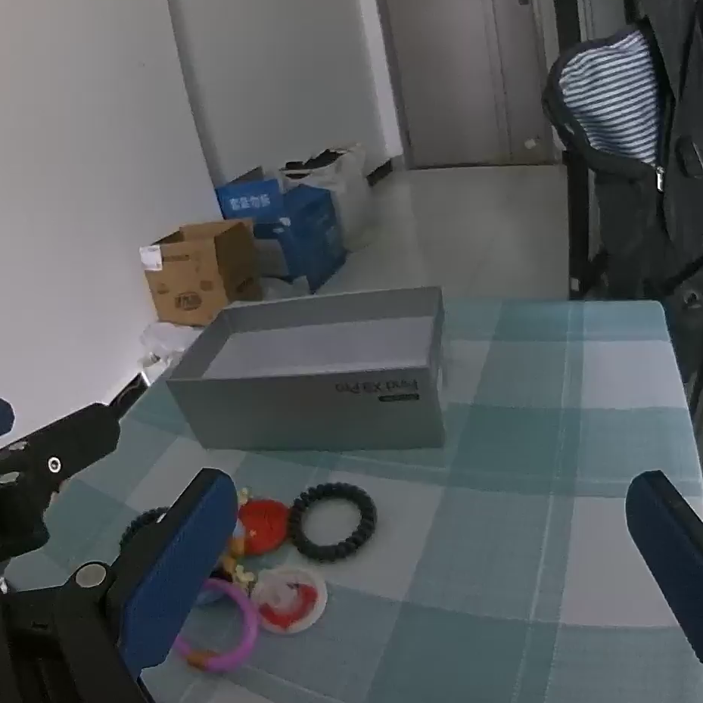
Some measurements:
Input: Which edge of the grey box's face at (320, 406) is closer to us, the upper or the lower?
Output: the upper edge
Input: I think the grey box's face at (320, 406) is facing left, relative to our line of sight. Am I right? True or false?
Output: true
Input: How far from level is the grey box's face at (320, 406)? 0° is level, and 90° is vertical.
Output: 89 deg
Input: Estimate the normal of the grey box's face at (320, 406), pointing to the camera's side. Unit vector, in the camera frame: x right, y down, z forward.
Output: [-0.22, 0.57, -0.79]
